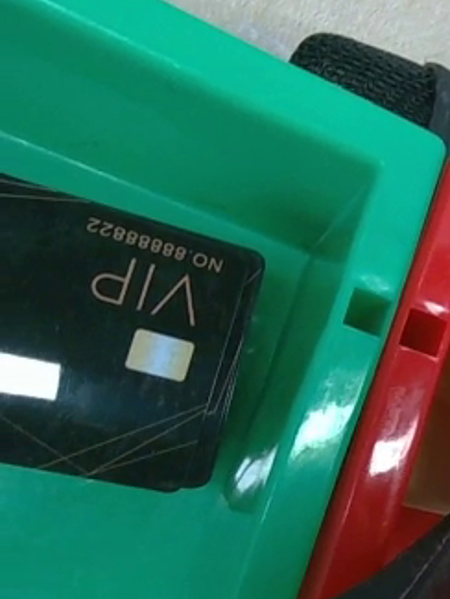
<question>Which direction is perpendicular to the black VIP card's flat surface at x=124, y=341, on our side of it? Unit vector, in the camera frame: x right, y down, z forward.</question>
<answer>(0.03, -0.12, -0.99)</answer>
